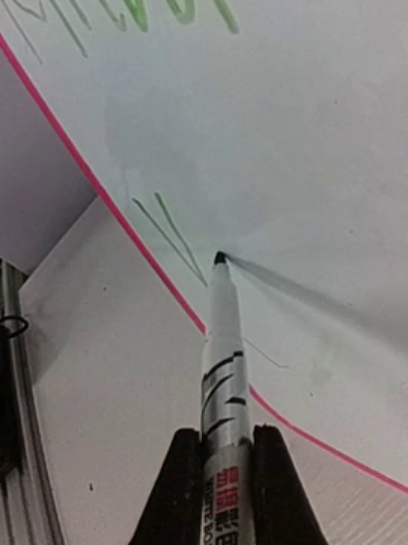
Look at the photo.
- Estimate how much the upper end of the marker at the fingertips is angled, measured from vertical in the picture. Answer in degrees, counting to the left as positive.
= 1
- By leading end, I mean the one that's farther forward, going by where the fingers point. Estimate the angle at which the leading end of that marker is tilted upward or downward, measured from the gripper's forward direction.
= 2° downward
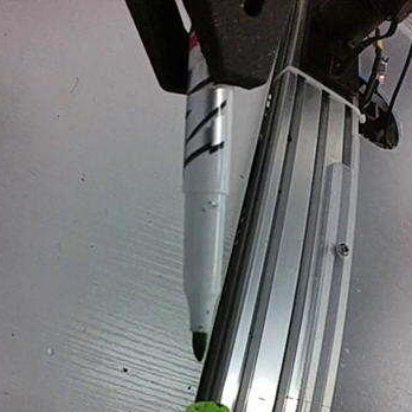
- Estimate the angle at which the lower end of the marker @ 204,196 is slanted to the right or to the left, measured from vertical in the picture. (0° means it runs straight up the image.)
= 1° to the left
